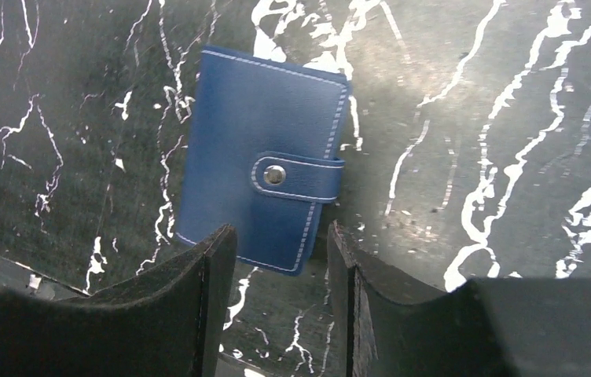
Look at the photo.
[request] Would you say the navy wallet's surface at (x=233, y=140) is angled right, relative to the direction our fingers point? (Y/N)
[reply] N
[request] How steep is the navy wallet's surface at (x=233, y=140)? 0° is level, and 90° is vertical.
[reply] 2 degrees
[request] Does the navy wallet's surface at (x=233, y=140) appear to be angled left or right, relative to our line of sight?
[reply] left
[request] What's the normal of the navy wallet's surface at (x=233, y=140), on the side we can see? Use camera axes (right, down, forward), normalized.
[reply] (-0.16, 0.20, -0.97)
